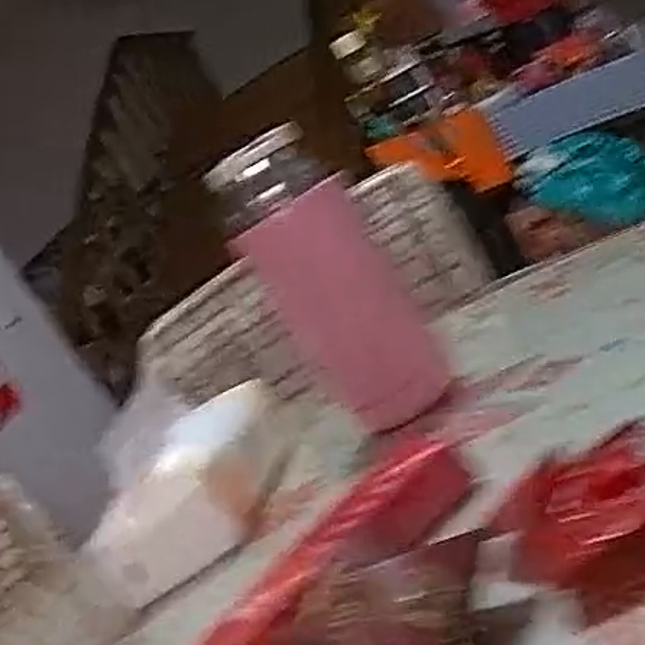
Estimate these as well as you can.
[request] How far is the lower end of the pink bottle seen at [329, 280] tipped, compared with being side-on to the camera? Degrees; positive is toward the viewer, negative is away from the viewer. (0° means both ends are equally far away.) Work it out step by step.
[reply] Ends: lower [414, 418]; upper [245, 144]
Axis, upper to lower (right, down, forward): x=0.54, y=0.84, z=0.10
Result: -4
